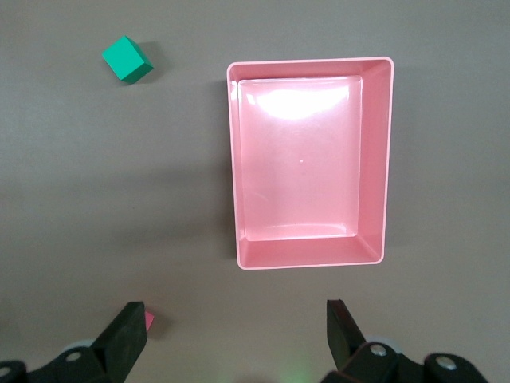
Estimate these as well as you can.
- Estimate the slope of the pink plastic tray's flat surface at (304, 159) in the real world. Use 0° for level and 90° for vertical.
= 0°.
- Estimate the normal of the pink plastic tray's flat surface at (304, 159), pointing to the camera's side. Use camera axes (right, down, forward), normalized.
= (0.00, 0.24, -0.97)
